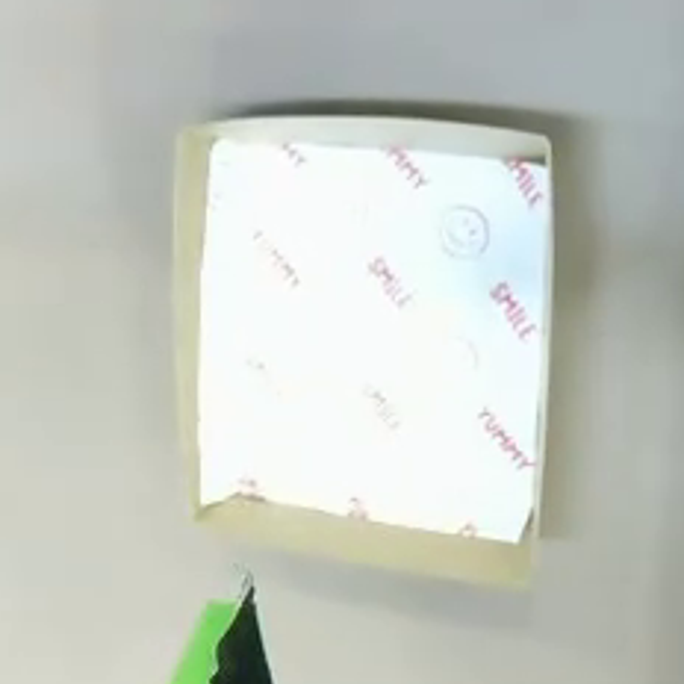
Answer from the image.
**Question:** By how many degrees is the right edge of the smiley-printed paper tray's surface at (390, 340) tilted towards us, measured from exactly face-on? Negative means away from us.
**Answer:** 25

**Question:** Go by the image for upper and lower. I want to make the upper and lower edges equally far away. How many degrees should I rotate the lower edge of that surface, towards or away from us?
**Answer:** turn it 14° towards us

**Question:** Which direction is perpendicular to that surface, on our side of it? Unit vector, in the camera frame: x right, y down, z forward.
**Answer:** [-0.45, 0.23, -0.86]

